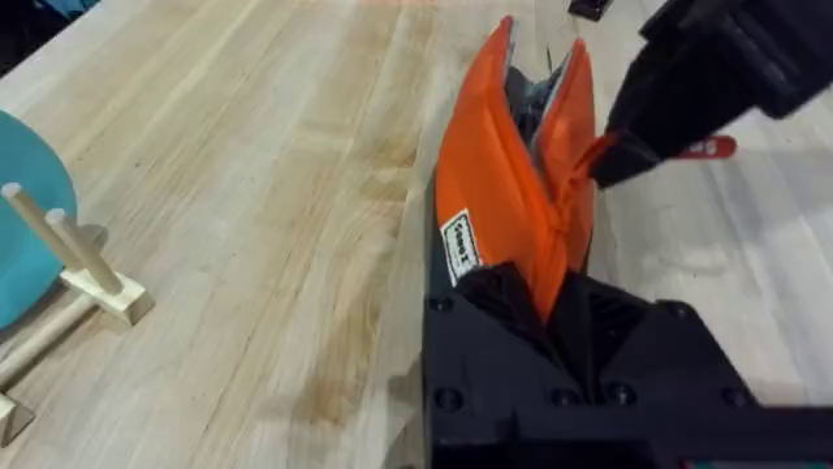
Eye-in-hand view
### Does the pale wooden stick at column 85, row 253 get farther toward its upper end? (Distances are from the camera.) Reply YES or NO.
NO

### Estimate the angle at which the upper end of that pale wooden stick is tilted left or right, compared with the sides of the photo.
left by 39°

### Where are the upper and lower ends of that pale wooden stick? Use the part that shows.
column 50, row 210 and column 118, row 293

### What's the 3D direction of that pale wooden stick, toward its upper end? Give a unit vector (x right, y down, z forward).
x=0.07, y=-0.62, z=-0.78

